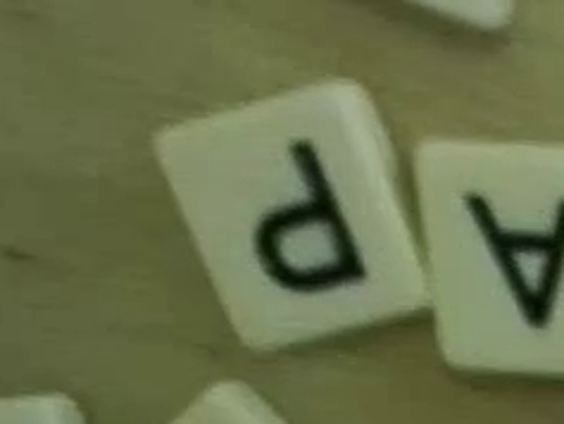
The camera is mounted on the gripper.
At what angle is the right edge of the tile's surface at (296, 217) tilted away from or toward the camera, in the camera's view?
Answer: 31 degrees toward
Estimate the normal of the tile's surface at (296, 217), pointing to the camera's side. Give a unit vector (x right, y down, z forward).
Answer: x=-0.52, y=0.08, z=-0.85
